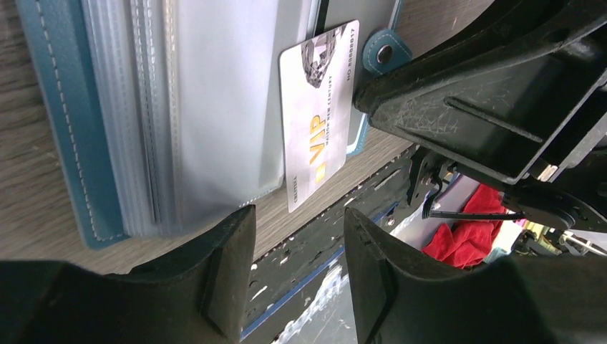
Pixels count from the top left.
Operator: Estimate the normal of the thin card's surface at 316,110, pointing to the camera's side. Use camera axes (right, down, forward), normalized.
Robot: (0.76, 0.41, -0.50)
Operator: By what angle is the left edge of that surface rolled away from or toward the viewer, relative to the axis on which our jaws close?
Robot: 49 deg toward the viewer
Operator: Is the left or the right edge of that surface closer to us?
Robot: The left edge
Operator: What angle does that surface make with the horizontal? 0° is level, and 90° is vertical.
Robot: 6 deg
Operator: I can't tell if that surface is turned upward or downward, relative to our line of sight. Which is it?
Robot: Downward
